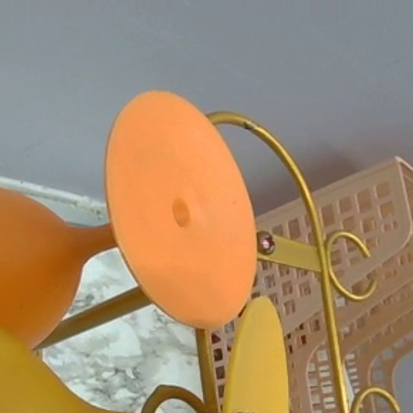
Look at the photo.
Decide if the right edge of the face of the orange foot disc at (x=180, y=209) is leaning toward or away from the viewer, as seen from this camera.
away from the viewer

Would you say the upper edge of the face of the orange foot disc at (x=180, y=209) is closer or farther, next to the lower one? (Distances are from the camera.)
farther

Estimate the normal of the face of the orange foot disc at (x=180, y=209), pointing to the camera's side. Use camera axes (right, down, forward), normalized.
[0.79, -0.31, -0.53]

